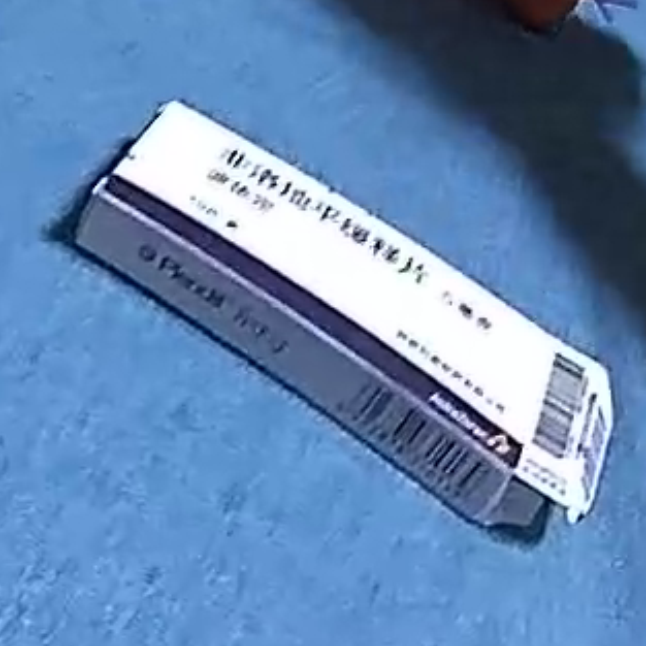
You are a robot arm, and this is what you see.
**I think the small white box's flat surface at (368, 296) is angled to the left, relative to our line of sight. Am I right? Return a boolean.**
false

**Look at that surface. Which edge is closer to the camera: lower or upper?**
lower

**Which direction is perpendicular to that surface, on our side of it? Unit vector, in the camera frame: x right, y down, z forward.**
(0.44, -0.64, -0.64)

